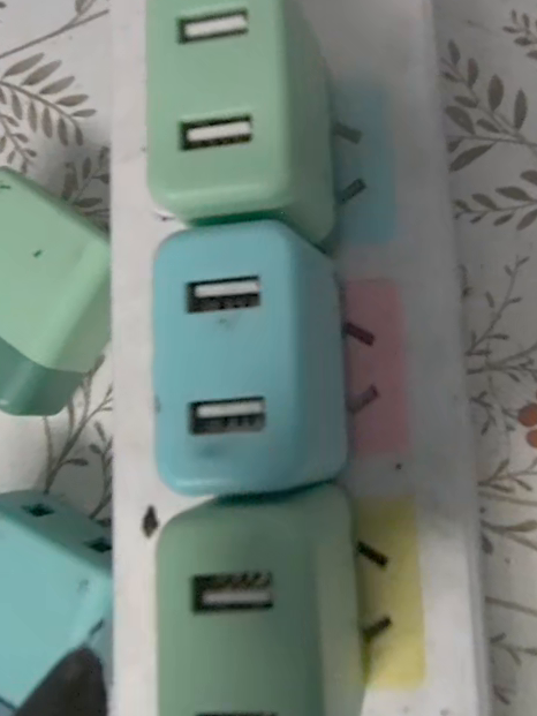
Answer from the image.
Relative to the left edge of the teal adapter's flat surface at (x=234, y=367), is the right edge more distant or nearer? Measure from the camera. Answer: Nearer
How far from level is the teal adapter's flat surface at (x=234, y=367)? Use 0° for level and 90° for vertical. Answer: 1°
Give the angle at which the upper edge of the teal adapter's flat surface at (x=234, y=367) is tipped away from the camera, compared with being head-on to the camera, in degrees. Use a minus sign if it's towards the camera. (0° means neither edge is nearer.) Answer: 3
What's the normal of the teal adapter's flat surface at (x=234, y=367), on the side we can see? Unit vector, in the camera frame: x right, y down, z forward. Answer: [-0.27, -0.05, -0.96]
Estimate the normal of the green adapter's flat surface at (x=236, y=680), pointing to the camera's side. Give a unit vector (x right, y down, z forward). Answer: [-0.24, -0.04, -0.97]
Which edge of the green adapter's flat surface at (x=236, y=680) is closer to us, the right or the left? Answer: Right
